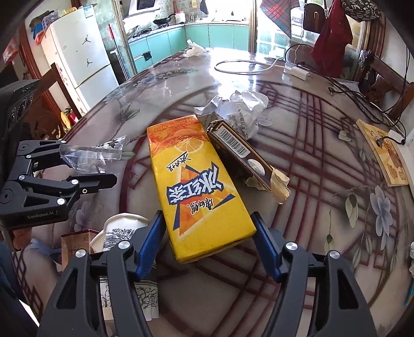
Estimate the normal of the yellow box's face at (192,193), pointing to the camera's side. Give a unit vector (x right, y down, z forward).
[-0.03, -0.59, -0.81]
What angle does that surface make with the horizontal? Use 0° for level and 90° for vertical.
3 deg
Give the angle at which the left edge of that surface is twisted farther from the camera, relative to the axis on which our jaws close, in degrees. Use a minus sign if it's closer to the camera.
2
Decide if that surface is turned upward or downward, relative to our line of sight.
upward
